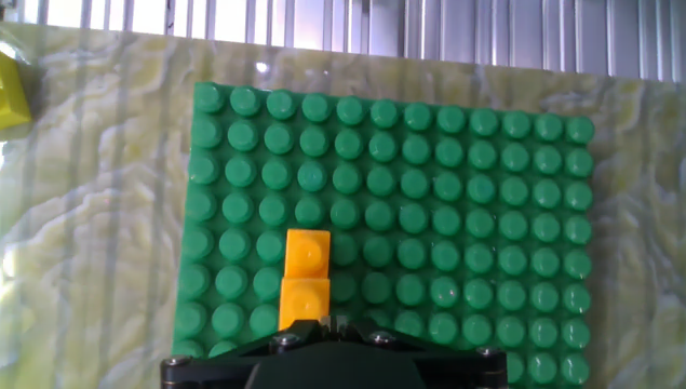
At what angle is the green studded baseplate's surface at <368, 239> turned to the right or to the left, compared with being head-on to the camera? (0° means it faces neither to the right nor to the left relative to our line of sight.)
10 degrees right

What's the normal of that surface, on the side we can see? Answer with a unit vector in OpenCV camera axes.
(0.12, -0.05, -0.99)

